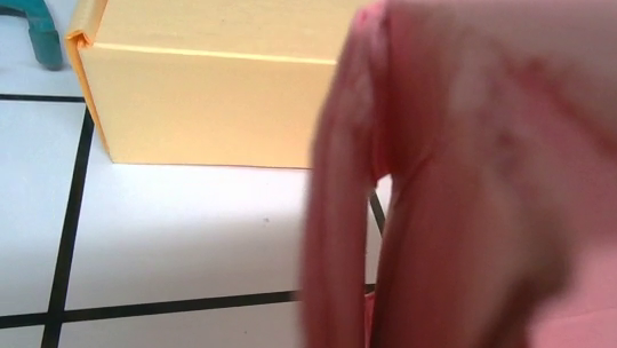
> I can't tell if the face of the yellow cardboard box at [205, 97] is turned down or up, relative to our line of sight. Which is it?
down
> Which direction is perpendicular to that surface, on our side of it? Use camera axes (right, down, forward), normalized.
x=0.10, y=0.59, z=-0.80
